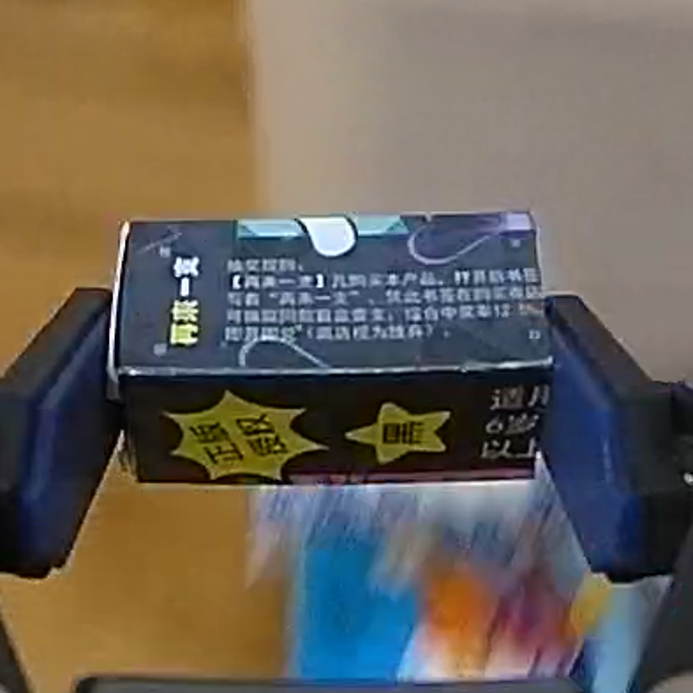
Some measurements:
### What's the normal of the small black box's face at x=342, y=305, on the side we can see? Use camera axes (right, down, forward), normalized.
x=0.01, y=-0.57, z=-0.82

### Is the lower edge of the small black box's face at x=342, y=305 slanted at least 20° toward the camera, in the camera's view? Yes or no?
Yes

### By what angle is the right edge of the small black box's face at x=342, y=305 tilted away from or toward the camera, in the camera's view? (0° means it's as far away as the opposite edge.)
0°

